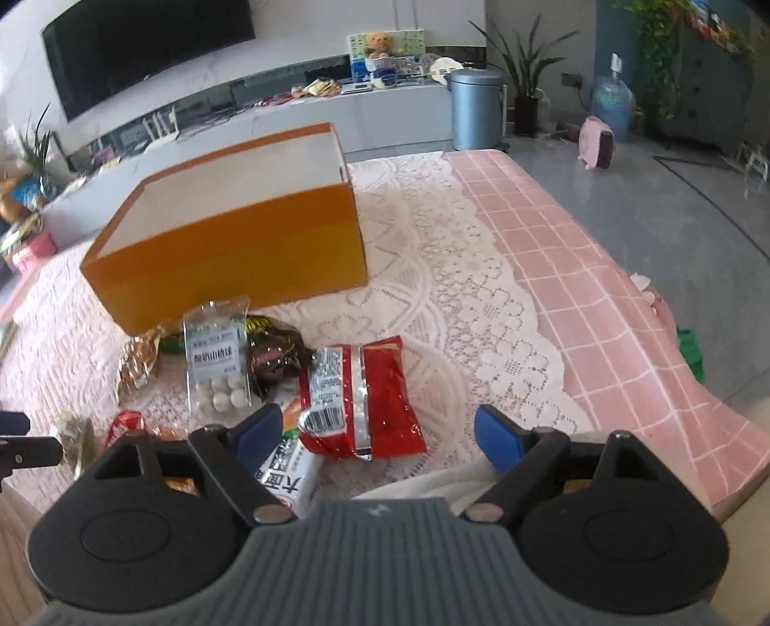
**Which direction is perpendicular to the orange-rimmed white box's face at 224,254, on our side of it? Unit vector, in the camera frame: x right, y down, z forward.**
(0.19, 0.70, -0.69)

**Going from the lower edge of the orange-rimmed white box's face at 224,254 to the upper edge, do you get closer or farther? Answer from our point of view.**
Closer

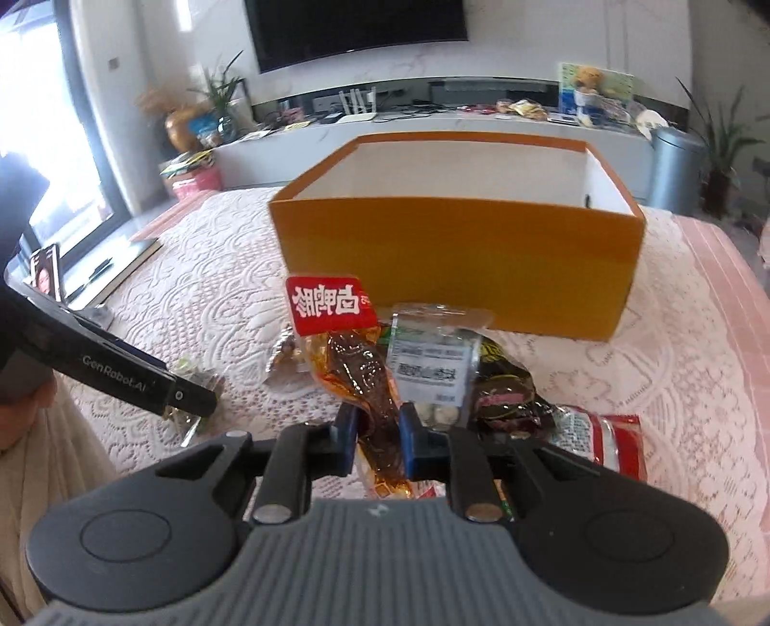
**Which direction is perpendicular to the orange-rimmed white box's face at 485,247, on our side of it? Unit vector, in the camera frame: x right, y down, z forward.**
(-0.30, 0.64, -0.71)

